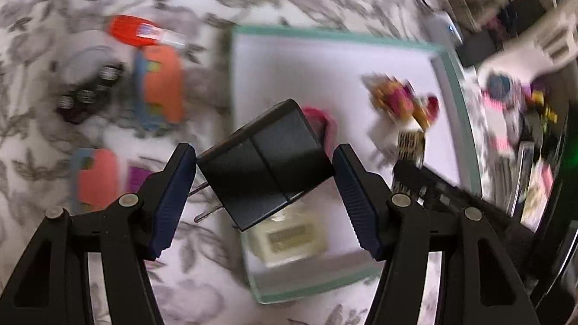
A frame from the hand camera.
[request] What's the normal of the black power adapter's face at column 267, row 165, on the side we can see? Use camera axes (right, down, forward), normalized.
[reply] (0.31, 0.12, -0.94)
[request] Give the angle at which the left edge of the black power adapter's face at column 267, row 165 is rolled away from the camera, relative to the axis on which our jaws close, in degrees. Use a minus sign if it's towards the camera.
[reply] -11
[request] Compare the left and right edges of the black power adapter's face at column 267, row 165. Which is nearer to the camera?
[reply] The left edge
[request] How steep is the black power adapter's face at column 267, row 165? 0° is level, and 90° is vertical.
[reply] 14 degrees
